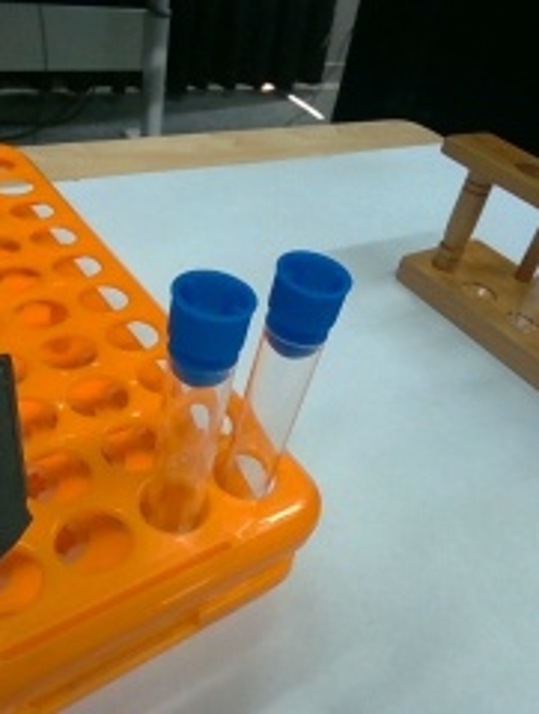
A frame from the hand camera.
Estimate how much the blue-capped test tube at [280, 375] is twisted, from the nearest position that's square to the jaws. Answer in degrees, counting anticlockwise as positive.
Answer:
-14
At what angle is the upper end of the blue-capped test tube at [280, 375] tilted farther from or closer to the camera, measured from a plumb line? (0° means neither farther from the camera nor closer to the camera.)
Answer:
closer by 2 degrees
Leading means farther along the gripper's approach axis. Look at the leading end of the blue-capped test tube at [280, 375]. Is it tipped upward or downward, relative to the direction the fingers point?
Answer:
down
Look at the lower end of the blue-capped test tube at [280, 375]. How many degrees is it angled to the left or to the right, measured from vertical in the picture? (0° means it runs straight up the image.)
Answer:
left by 18 degrees
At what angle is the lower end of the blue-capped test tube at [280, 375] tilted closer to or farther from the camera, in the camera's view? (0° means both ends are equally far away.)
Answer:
farther by 44 degrees
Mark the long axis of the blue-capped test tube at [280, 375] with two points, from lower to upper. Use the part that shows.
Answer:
[239, 497] and [320, 254]
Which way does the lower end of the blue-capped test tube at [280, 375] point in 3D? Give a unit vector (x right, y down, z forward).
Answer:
x=-0.22, y=0.72, z=0.65
